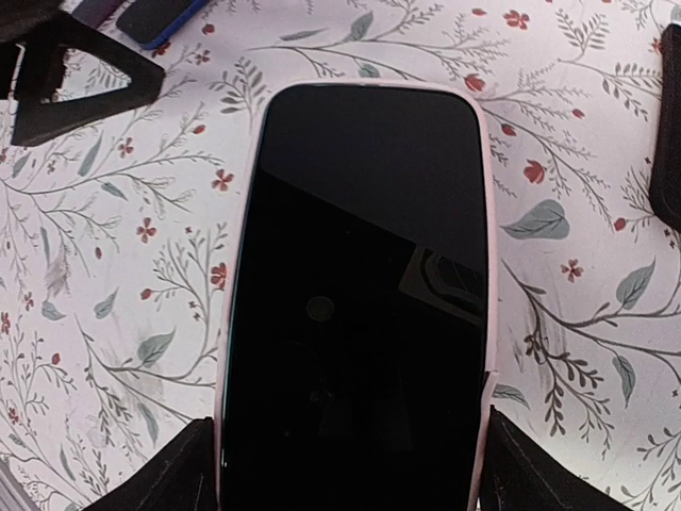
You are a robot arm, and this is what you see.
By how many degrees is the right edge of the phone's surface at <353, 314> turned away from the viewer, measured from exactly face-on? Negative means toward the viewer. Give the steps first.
Normal (right, down, forward): [-0.07, -0.23, -0.97]
Result: -2
